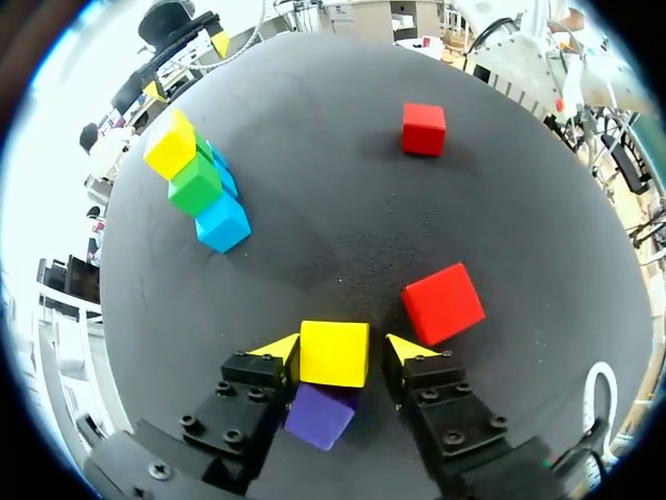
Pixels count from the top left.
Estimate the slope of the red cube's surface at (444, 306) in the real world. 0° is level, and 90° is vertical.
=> 0°
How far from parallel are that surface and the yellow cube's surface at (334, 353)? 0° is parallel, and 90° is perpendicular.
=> 0°
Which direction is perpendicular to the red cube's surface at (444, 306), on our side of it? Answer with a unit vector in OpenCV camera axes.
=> [-0.22, -0.33, -0.92]
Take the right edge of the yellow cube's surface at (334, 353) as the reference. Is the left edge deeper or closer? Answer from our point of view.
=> deeper
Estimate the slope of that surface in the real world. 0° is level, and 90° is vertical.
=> 0°
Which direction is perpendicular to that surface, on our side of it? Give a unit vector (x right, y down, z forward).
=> [-0.22, -0.33, -0.92]
